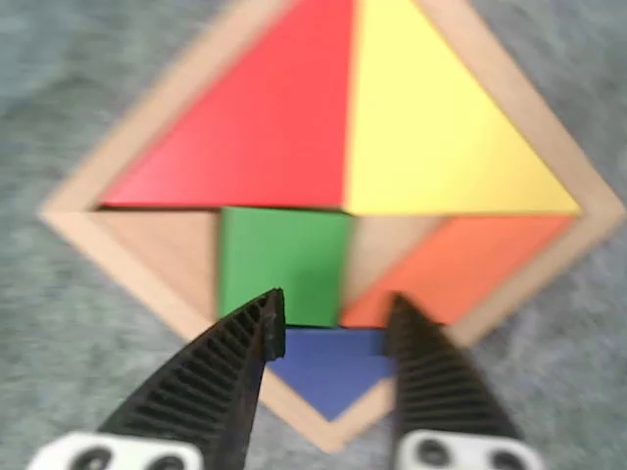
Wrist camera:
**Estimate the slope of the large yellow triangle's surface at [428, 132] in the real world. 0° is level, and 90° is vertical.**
1 degree

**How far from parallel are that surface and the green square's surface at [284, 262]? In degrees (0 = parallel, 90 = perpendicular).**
2 degrees

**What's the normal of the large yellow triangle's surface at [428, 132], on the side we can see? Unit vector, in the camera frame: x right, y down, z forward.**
(0.02, 0.28, -0.96)

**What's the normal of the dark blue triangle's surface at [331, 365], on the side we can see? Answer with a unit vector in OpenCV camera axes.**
(0.07, 0.29, -0.95)

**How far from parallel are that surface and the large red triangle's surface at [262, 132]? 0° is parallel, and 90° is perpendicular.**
3 degrees

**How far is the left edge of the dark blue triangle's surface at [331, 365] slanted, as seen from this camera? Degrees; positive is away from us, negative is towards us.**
-7

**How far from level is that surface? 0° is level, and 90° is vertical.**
3 degrees

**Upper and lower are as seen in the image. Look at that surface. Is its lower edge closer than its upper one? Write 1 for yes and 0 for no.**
0

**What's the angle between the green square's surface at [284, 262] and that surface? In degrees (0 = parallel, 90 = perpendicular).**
3 degrees

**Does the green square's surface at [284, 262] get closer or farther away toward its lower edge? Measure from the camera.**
Farther away

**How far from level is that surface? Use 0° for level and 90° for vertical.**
1 degree

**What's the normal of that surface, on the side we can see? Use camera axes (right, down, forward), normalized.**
(0.04, 0.26, -0.97)

